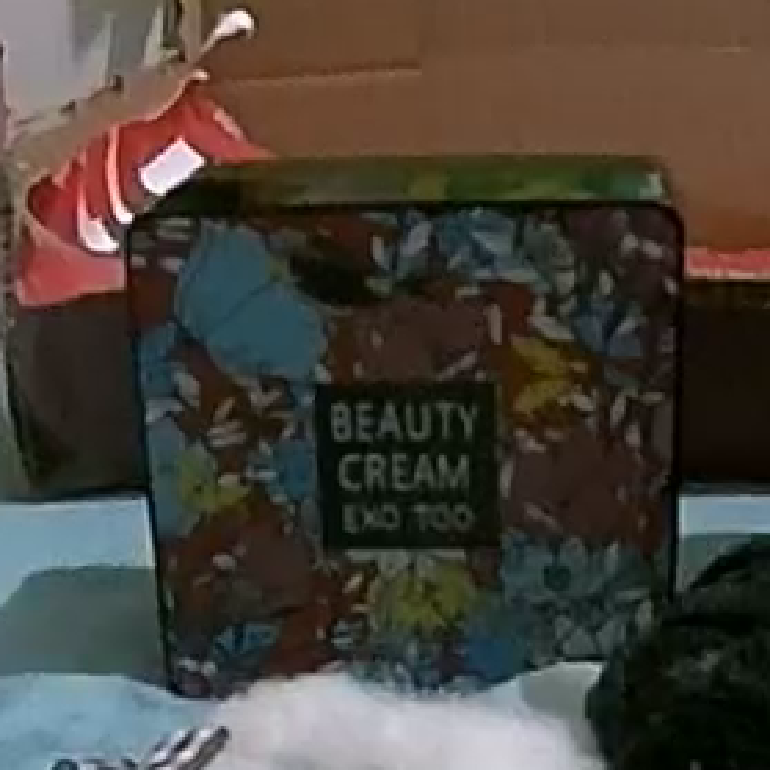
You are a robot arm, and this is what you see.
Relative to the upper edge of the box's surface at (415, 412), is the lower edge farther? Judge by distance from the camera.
Yes
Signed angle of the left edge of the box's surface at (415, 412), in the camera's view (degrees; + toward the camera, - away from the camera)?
-7
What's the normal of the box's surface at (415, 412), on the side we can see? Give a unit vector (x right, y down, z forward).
x=-0.13, y=0.27, z=-0.96
